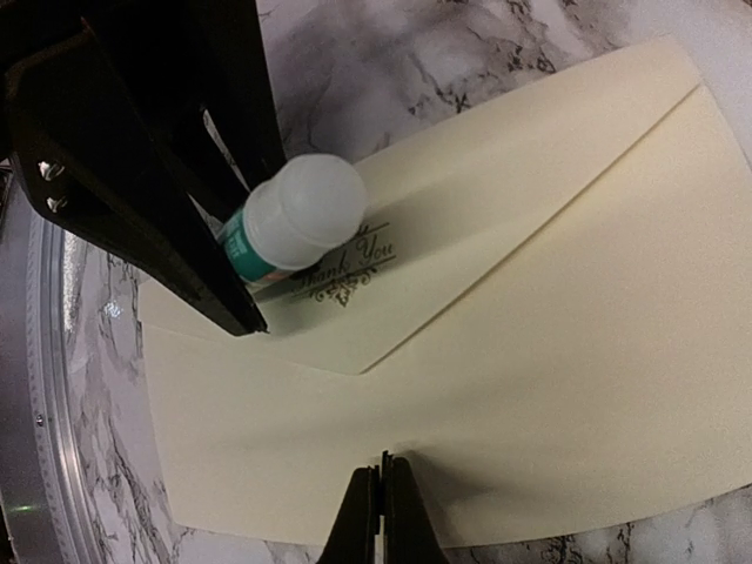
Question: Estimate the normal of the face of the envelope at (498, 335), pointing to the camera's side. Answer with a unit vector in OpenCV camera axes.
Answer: x=-0.46, y=-0.12, z=-0.88

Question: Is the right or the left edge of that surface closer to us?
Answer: Right

